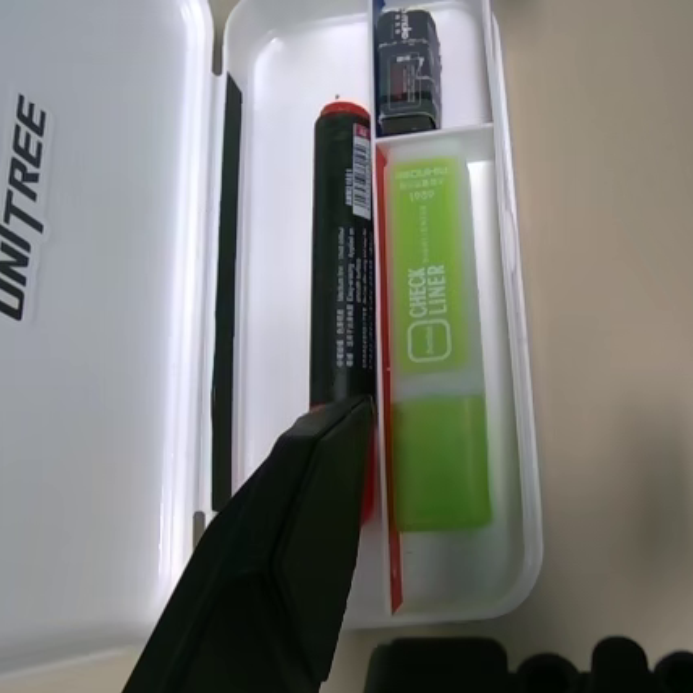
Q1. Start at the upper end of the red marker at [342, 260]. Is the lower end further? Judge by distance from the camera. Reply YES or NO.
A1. NO

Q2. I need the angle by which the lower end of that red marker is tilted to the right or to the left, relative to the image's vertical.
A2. 1 deg to the left

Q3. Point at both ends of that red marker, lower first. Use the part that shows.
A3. [341, 407] and [344, 102]

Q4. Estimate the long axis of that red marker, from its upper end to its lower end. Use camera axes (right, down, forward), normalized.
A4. (-0.01, 0.95, -0.30)

